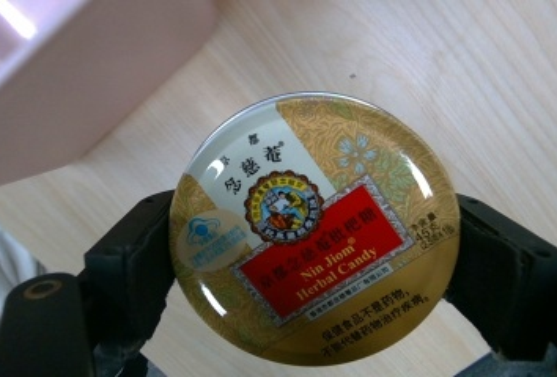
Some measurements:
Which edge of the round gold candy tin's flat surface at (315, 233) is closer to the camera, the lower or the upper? upper
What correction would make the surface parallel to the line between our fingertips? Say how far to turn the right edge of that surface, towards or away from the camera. turn it away from the camera by 3°
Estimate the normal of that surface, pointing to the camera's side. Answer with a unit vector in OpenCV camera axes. (-0.03, 0.20, -0.98)
